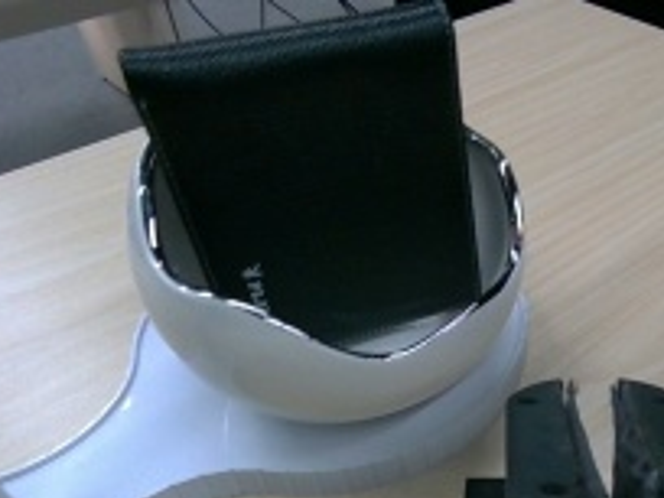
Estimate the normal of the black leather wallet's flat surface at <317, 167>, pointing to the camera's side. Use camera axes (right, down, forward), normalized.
x=0.22, y=0.42, z=-0.88
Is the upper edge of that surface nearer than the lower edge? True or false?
true
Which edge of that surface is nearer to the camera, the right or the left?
left
